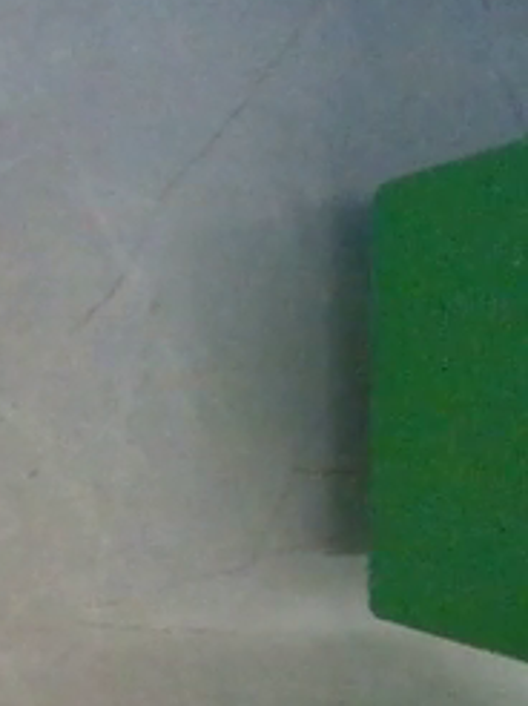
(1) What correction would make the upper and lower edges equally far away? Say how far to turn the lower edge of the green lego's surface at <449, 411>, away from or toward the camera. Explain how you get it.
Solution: Normal (right, down, forward): x=-0.87, y=0.03, z=-0.49
Result: Turn it toward the camera by 4°
